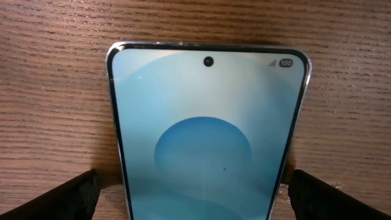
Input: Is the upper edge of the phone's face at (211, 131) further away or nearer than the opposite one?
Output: Nearer
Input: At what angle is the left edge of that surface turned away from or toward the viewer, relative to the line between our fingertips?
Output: 1 degree toward
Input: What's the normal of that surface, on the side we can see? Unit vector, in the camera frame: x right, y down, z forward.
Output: x=0.02, y=0.39, z=-0.92
